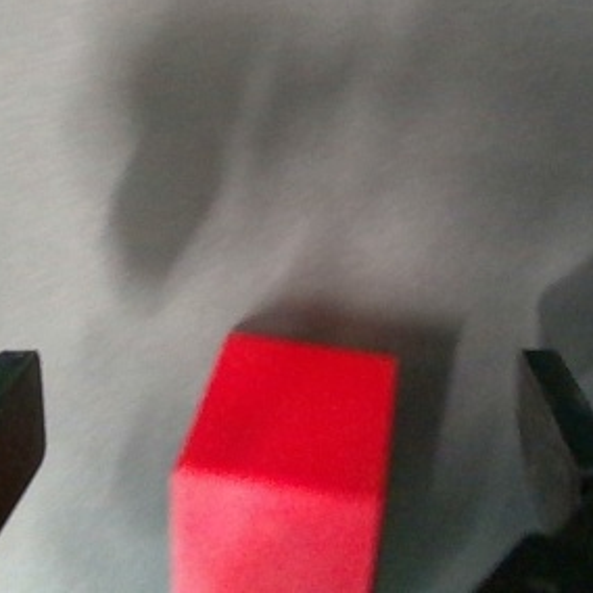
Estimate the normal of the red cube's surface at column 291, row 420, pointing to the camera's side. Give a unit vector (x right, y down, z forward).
[0.04, -0.81, -0.58]
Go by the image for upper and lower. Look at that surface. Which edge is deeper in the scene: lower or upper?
the upper edge
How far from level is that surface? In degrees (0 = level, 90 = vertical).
88 degrees
